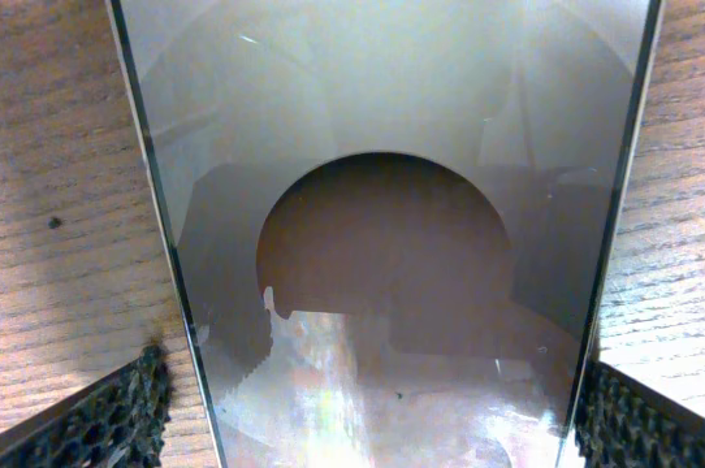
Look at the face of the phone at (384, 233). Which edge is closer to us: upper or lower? The upper edge
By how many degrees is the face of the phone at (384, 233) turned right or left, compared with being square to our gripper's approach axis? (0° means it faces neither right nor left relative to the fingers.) 1° left
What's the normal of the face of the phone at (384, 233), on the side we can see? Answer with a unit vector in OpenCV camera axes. x=-0.09, y=0.36, z=-0.93
